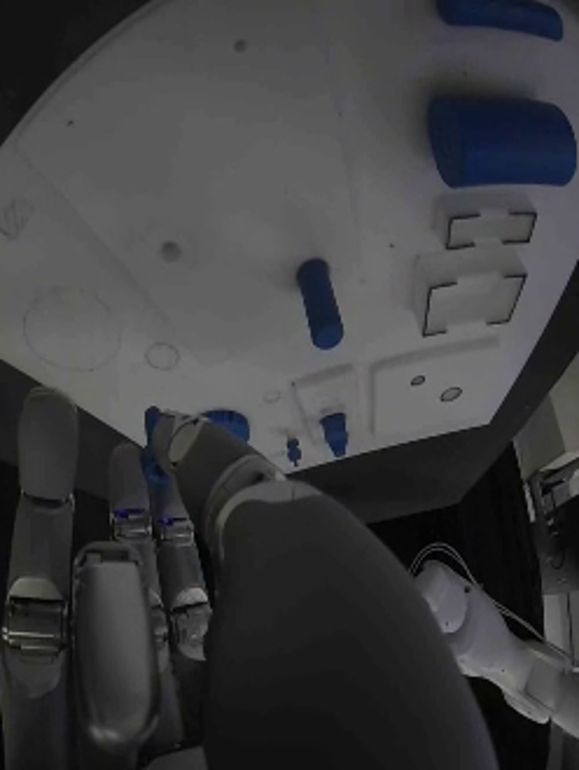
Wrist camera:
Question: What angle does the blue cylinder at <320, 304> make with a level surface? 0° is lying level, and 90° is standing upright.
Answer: 83°

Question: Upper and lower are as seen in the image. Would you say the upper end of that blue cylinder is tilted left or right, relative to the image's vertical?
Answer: Left

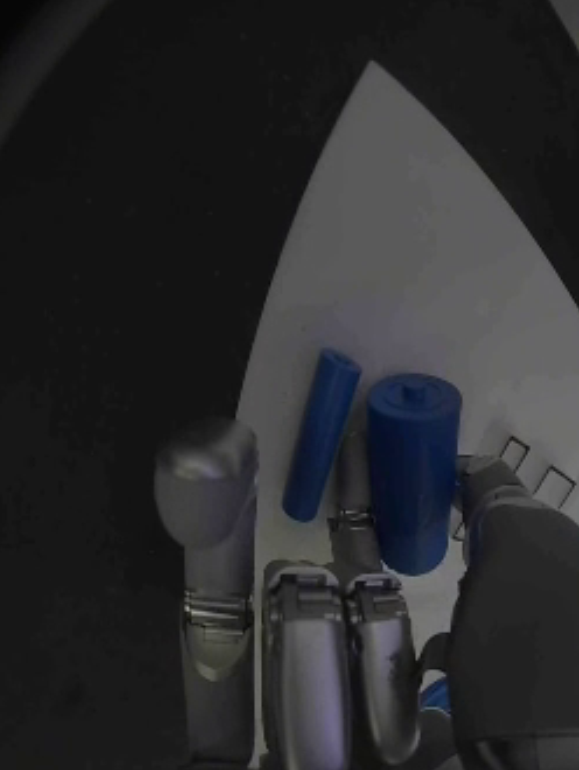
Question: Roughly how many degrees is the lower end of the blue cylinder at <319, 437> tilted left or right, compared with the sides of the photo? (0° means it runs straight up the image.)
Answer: 16° left

